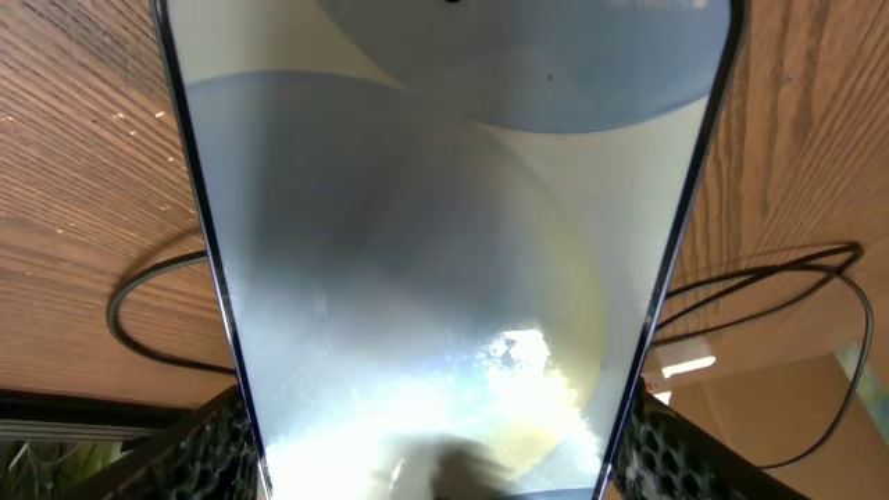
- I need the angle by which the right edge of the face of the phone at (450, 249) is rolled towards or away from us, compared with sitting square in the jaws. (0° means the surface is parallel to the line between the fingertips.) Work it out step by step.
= Normal (right, down, forward): (-0.01, 0.44, -0.90)
Line between the fingertips: (1.00, 0.01, 0.00)
Result: 0 degrees
